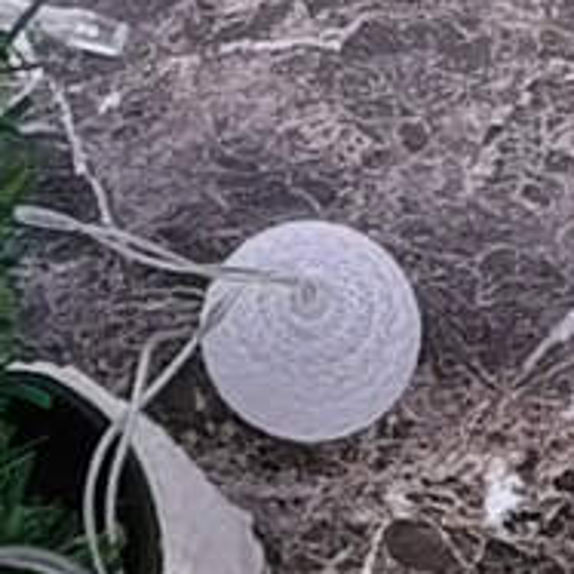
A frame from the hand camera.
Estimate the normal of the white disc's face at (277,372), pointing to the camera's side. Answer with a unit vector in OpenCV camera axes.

x=-0.15, y=0.27, z=-0.95

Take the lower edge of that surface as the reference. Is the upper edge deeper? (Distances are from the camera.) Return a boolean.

False

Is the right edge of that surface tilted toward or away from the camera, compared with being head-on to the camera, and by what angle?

10 degrees toward the camera

